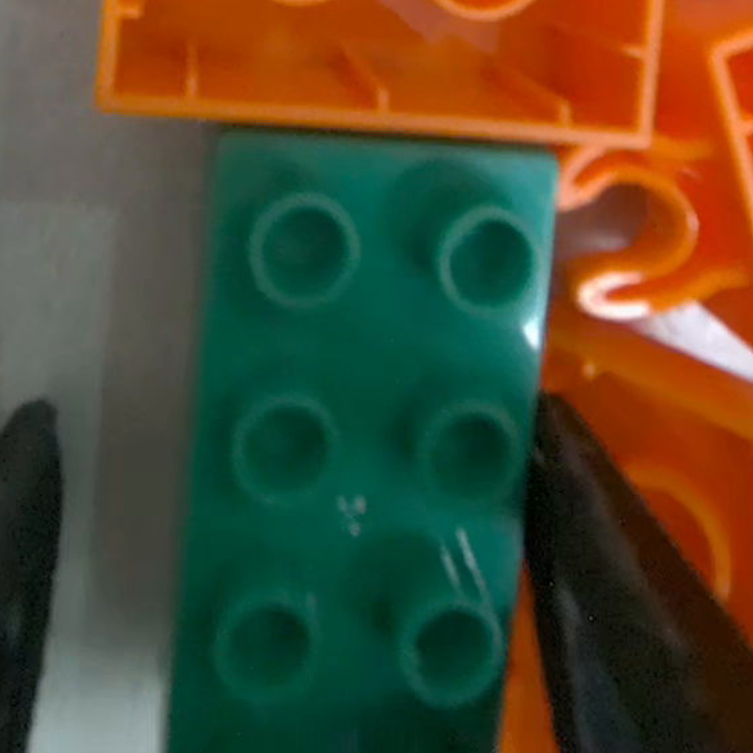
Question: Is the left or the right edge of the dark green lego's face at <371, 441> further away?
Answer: Right.

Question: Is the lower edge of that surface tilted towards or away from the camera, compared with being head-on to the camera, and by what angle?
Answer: Away by 29 deg.

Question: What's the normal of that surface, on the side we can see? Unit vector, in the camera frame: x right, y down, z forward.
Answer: x=0.14, y=0.43, z=-0.89

